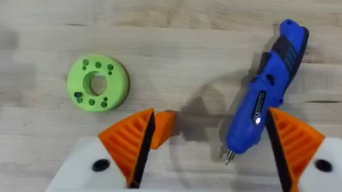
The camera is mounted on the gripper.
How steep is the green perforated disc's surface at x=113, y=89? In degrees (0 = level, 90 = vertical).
1°
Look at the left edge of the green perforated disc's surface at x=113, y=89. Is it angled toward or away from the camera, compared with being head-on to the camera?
Away from the camera
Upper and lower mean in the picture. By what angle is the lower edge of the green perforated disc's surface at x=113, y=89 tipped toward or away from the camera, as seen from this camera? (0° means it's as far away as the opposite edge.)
1° toward the camera
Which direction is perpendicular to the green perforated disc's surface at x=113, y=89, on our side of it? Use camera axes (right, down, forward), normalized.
[-0.18, 0.00, -0.98]
